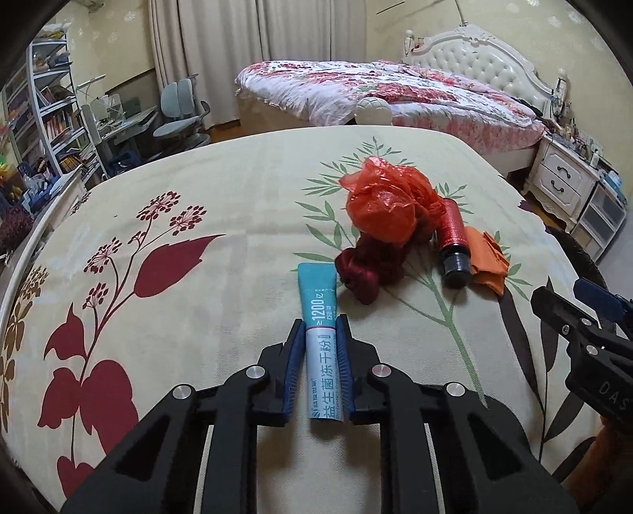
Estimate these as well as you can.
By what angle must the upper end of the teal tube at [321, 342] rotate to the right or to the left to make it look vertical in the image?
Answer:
turn it to the right by 2 degrees
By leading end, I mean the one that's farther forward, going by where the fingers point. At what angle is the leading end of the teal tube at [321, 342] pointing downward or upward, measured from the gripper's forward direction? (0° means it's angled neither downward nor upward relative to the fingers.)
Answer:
upward by 32 degrees
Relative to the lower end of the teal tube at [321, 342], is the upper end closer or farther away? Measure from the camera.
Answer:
farther away
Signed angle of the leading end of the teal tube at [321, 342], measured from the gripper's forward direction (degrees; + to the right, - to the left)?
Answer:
-2
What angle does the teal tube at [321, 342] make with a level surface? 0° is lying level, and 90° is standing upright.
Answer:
2 degrees
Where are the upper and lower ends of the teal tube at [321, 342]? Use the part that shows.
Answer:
[318, 262] and [324, 422]
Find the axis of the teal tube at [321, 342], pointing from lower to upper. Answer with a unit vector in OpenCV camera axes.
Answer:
x=-0.03, y=-0.72, z=0.70
